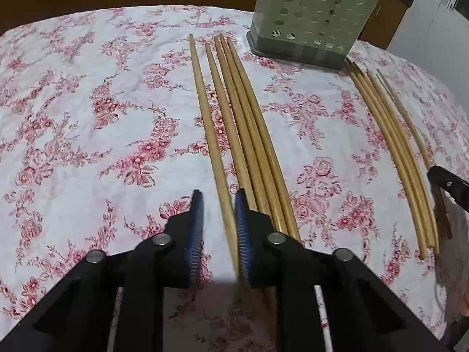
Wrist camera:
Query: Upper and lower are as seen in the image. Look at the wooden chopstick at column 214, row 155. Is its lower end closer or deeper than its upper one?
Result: Closer
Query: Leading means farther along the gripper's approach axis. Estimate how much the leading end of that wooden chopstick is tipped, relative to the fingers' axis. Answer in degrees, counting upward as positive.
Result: 40
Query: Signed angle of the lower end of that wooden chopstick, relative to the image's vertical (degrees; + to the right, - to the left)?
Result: 12
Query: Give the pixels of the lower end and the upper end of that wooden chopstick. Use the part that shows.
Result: column 241, row 275 and column 190, row 34
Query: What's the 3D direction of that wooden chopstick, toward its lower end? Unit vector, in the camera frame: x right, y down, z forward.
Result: [0.22, 0.89, -0.41]
